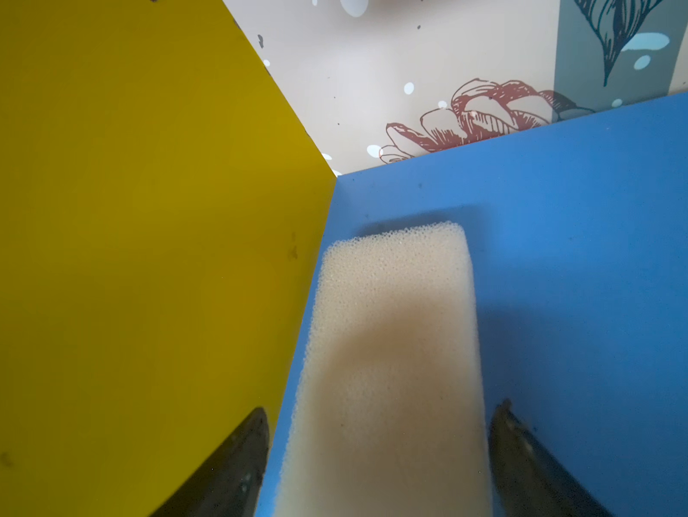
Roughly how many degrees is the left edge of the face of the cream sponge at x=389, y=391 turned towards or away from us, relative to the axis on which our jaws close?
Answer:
22 degrees away
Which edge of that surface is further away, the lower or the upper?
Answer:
upper
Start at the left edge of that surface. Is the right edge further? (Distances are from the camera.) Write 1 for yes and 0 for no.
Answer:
0
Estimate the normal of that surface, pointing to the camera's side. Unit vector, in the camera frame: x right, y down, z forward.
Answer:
x=-0.46, y=-0.49, z=-0.74
